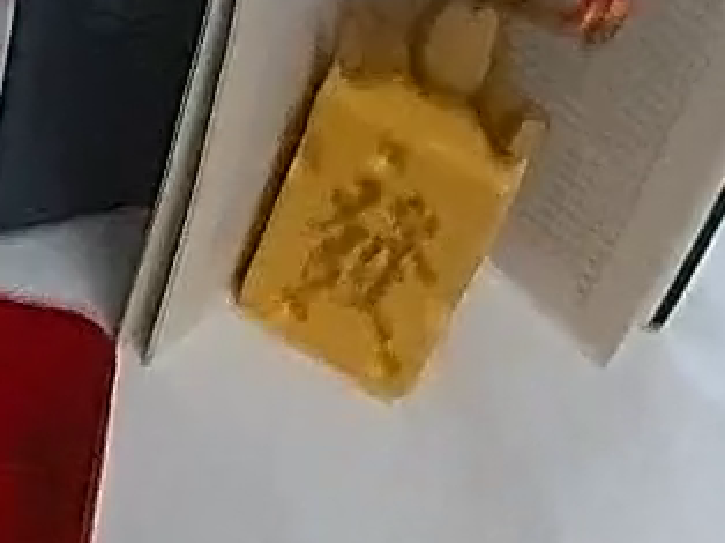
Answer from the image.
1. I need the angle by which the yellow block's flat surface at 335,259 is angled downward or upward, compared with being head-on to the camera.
downward by 34°
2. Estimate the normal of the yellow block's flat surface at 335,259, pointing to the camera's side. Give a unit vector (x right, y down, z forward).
x=-0.30, y=0.54, z=-0.79
